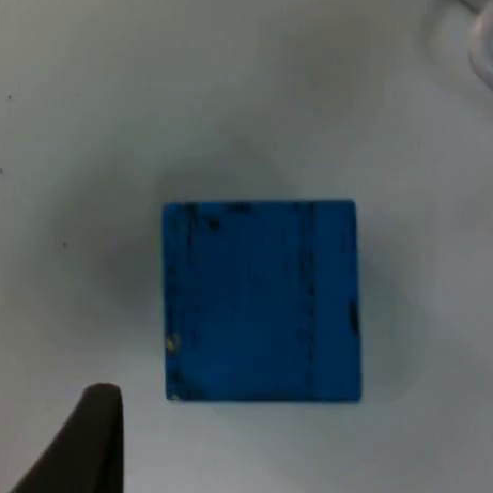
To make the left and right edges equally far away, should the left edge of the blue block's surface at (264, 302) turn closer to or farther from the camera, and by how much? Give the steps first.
Normal (right, down, forward): [0.09, -0.05, -0.99]
Result: Turn it 7 degrees farther from the camera
